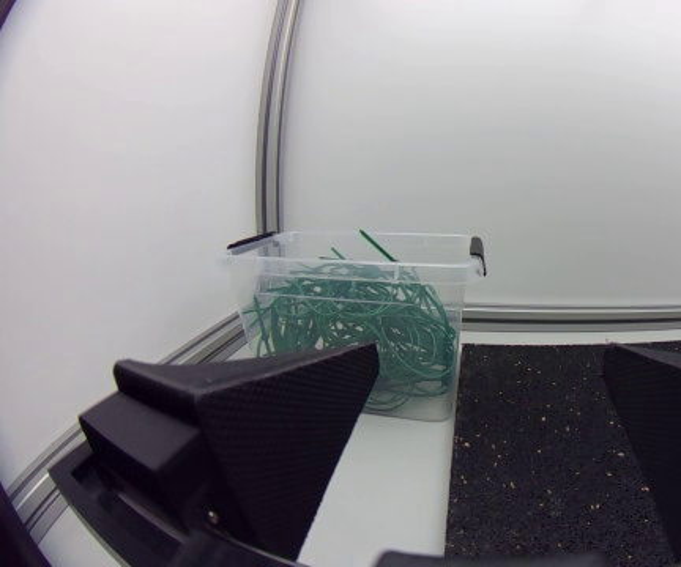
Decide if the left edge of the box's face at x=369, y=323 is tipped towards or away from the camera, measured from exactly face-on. Away from the camera
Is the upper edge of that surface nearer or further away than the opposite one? Nearer
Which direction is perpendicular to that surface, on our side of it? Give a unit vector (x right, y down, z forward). x=-0.38, y=0.40, z=-0.84
